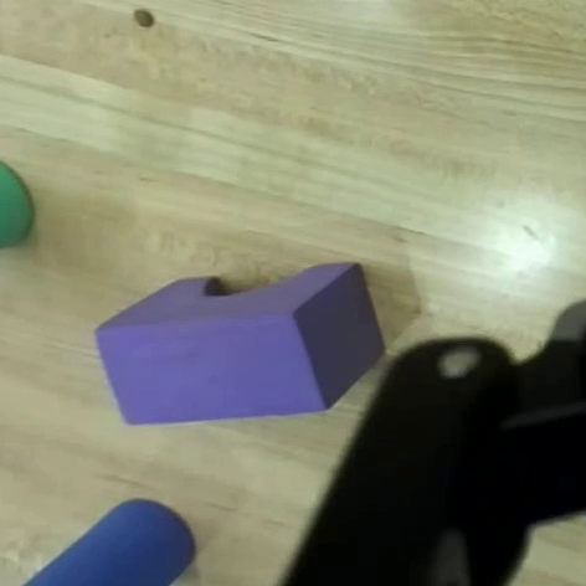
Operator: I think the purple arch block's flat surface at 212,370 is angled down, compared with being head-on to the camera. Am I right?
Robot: Yes.
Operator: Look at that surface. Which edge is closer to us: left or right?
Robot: The right edge.
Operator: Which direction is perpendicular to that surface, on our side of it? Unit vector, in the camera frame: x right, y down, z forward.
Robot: [-0.54, 0.44, -0.72]
